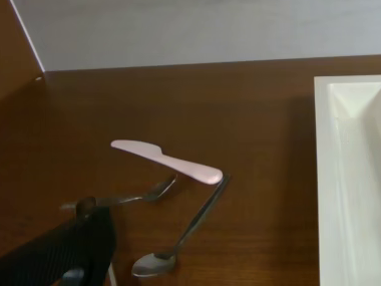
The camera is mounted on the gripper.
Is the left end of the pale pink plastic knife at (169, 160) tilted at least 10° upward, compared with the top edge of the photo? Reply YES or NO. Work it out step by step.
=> Ends: left (114, 138); right (220, 181)
Result: YES
